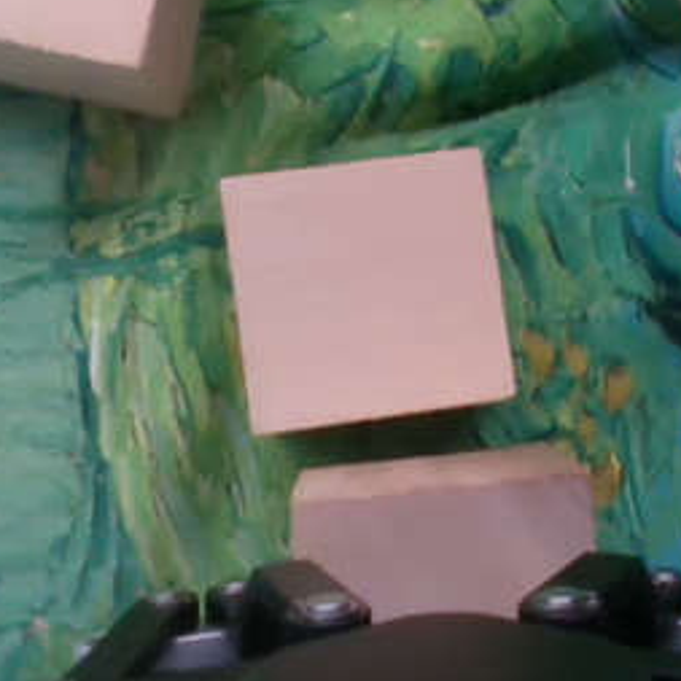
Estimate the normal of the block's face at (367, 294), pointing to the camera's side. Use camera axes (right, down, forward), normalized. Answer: [-0.03, 0.01, -1.00]
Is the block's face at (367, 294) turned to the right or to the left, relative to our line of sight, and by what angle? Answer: 0°
